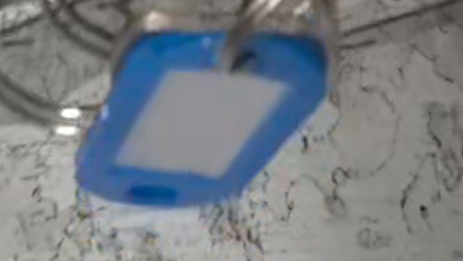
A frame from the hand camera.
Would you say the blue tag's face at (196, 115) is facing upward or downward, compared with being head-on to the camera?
Down

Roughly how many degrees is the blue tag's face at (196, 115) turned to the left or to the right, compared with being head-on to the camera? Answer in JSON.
{"direction": "left", "degrees": 4}

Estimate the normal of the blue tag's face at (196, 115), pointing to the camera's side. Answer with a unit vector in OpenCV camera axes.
[-0.01, 0.91, -0.42]

